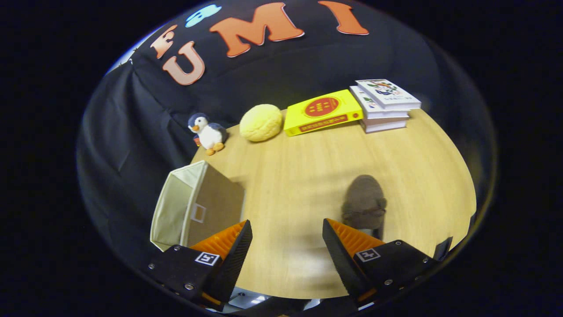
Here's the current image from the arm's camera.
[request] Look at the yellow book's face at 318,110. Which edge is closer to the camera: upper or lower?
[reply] Lower
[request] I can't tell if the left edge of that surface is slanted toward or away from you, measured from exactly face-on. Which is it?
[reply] Away
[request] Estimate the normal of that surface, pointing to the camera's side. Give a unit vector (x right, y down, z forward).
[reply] [-0.50, -0.57, -0.66]
